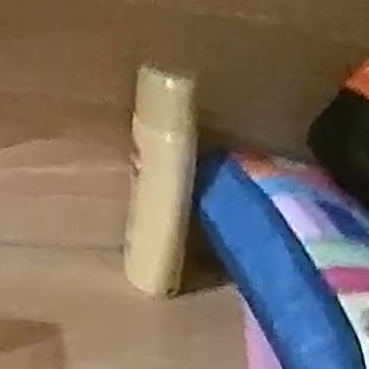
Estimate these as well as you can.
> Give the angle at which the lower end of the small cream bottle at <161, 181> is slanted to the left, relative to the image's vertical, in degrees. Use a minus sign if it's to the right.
4
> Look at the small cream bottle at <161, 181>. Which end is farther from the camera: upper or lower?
Lower
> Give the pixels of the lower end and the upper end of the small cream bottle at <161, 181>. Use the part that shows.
<151, 297> and <166, 67>
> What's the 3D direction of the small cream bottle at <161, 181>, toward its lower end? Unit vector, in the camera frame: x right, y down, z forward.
(-0.13, 0.93, 0.34)
